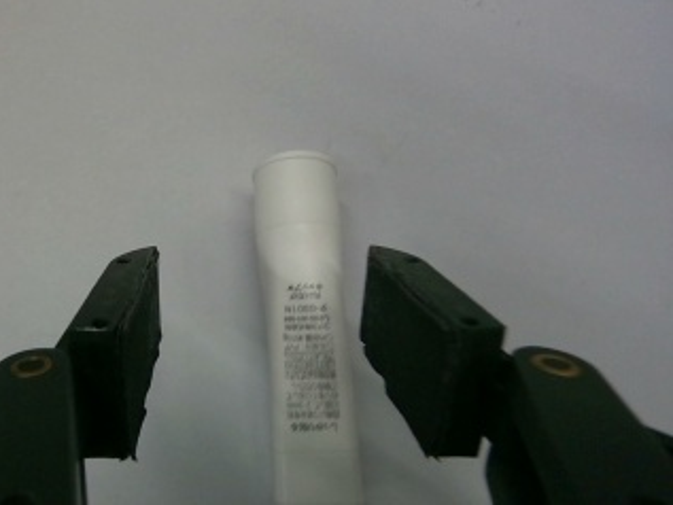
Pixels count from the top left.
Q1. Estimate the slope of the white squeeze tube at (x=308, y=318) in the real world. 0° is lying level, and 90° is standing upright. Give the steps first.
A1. Ends: upper (x=293, y=153); lower (x=323, y=504)
Axis, lower to upper (right, down, forward): (-0.10, -0.94, 0.31)
Up: (0.14, -0.32, -0.94)
Result: 0 degrees

